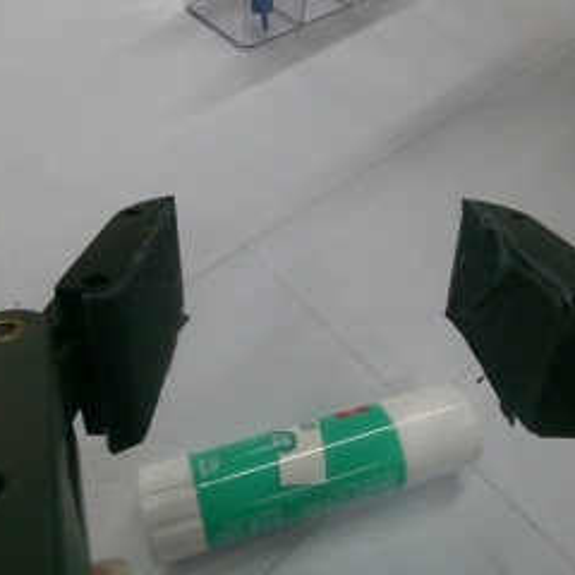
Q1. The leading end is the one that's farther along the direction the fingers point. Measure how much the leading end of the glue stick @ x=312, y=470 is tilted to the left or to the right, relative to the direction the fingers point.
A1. right by 73°

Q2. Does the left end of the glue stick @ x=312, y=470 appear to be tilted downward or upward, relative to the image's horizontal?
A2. down

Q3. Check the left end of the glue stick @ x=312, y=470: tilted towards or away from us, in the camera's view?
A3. towards

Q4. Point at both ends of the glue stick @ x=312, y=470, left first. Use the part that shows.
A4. x=144, y=525 and x=476, y=417

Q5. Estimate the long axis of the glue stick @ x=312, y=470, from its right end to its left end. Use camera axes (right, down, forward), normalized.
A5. [-0.94, 0.22, -0.24]

